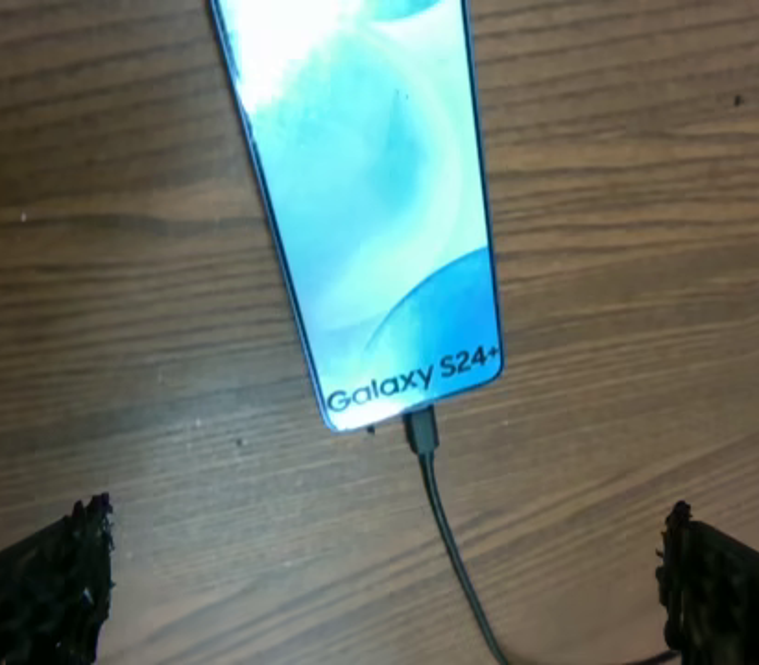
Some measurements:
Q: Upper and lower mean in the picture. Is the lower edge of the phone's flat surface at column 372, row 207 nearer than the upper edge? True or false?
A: False
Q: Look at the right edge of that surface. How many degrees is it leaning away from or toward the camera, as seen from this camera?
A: Away by 16°
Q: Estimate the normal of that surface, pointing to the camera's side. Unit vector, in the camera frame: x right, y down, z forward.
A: [0.28, 0.37, -0.89]
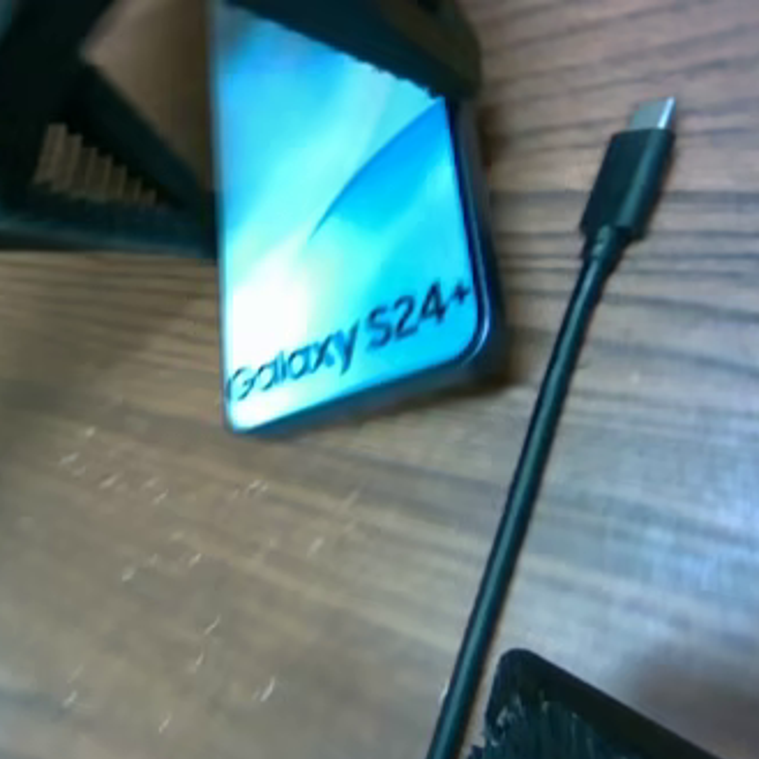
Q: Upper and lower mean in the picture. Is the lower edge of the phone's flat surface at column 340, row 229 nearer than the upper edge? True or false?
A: True
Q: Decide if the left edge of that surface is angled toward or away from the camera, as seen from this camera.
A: Away
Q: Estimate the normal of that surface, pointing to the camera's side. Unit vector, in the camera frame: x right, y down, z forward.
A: [-0.57, -0.23, -0.79]
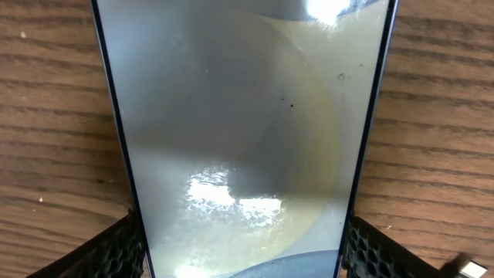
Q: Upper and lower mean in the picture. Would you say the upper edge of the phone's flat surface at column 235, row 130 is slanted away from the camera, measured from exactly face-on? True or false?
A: False
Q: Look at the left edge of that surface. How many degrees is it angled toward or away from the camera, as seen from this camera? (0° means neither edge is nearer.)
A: Away by 3°
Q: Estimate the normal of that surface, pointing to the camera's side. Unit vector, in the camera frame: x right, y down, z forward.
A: [-0.01, 0.35, -0.94]
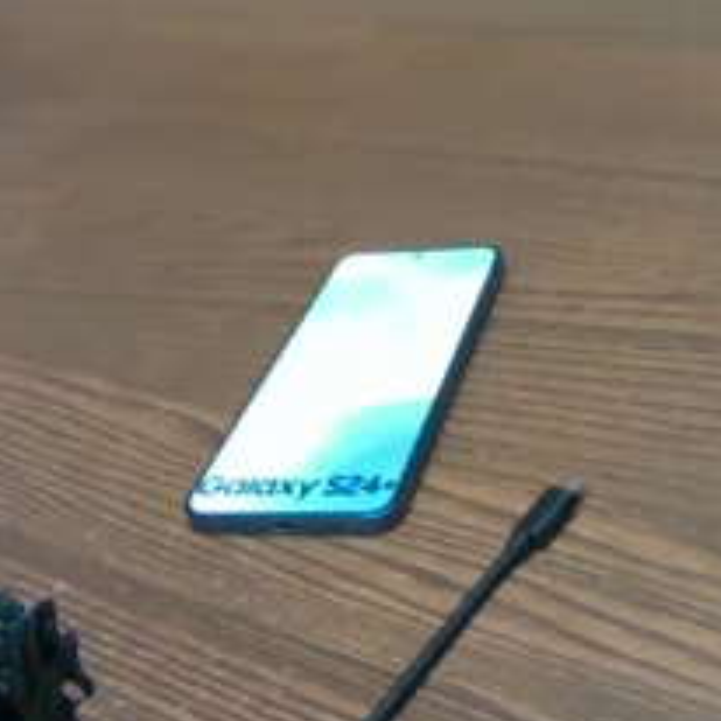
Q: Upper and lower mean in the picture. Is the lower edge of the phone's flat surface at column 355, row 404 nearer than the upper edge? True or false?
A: True
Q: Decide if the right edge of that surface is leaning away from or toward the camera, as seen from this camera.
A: Toward
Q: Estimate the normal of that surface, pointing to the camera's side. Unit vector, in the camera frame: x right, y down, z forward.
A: [-0.28, -0.79, -0.55]
